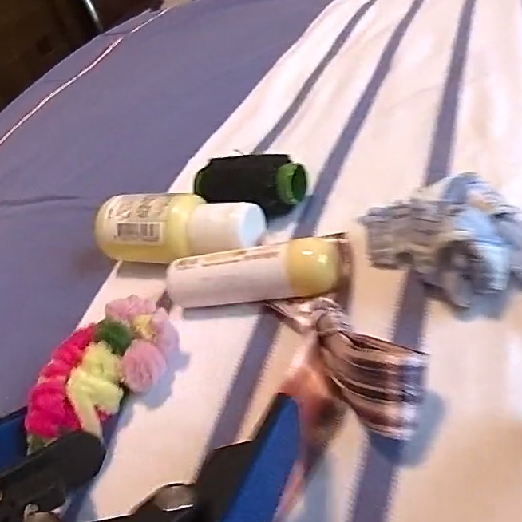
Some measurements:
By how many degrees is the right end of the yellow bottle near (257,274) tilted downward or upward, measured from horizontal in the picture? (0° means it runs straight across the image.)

upward by 7°

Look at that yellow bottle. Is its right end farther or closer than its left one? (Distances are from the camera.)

closer

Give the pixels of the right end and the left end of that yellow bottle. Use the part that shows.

(349,263) and (166,286)

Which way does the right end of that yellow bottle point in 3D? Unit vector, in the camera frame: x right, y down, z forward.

x=0.92, y=-0.11, z=-0.38

